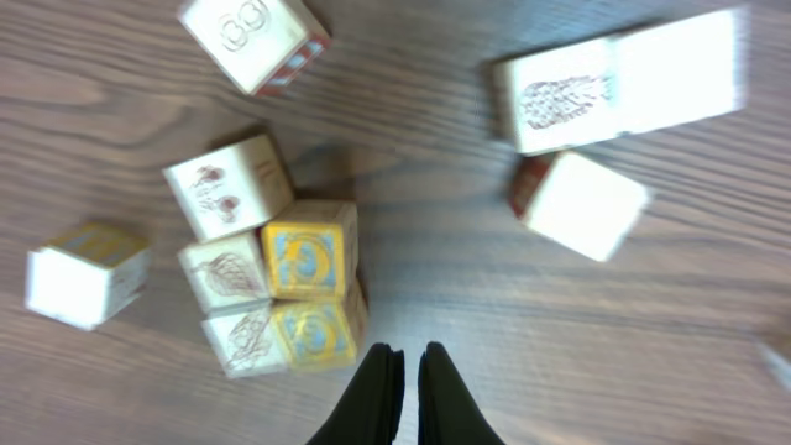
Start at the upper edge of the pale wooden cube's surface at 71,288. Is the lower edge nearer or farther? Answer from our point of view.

farther

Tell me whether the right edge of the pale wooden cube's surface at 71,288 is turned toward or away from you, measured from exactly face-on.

toward

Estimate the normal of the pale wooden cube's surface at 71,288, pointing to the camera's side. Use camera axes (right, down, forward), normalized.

x=-0.07, y=0.32, z=-0.95

